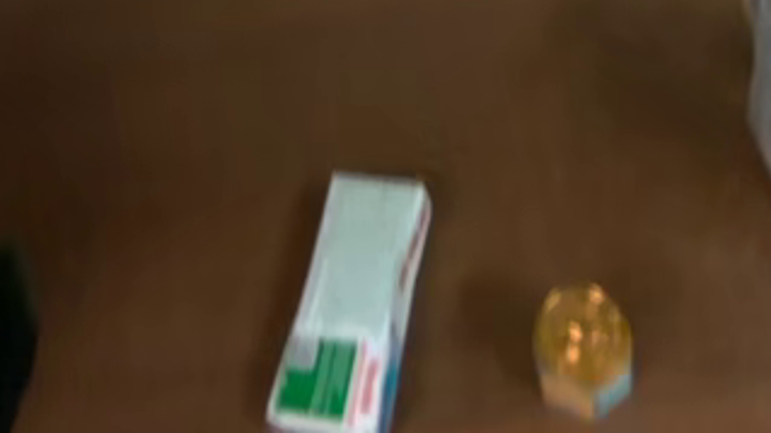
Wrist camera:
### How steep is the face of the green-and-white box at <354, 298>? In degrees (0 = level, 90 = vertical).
0°

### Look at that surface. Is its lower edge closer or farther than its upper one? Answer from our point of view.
closer

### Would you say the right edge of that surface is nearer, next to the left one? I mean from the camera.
yes

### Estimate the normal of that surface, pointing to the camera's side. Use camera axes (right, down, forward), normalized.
x=-0.22, y=-0.45, z=-0.86

